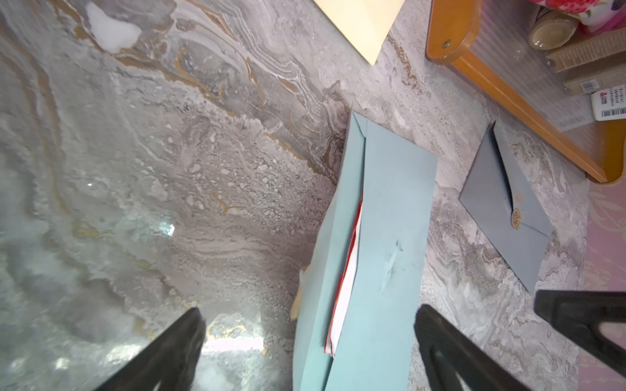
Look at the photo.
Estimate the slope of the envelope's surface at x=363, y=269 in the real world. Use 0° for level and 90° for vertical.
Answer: 2 degrees
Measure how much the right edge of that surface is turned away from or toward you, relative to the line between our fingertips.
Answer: 29 degrees away from me
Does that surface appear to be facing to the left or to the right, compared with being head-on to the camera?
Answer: To the right
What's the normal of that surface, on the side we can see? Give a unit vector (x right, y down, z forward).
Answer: [0.49, 0.02, -0.87]
